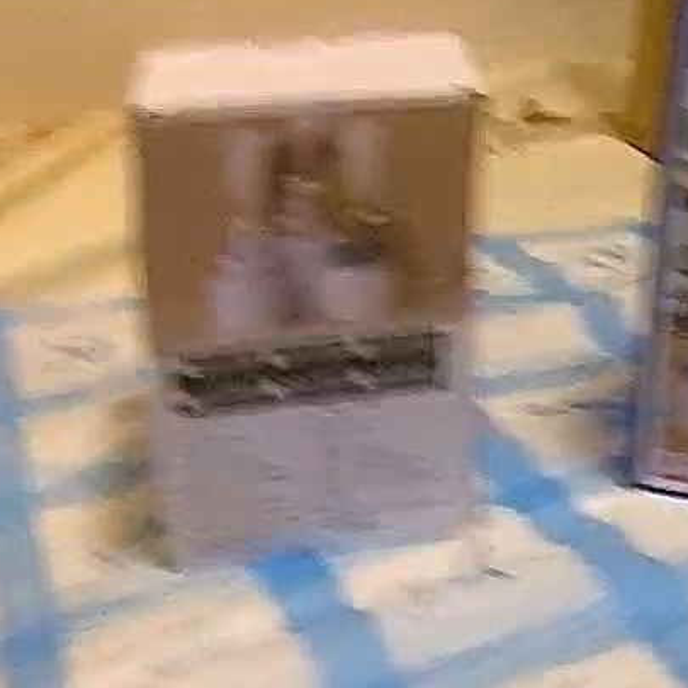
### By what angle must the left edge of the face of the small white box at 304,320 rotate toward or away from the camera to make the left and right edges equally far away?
turn it away from the camera by 2 deg

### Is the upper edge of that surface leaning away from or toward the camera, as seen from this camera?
toward

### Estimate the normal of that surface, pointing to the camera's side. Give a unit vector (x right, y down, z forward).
x=0.06, y=0.35, z=-0.93

